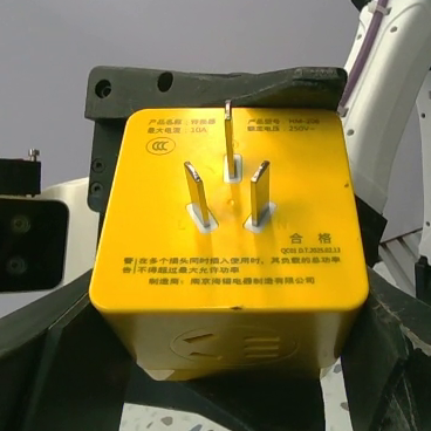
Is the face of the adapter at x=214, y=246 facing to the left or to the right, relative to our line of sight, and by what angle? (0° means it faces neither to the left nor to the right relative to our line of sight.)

6 deg to the left

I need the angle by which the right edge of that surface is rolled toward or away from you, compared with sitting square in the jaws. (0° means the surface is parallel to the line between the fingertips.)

1 deg toward me

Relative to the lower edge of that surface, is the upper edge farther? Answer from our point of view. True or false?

true

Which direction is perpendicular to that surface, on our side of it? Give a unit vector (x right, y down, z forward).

[-0.08, -0.55, -0.83]

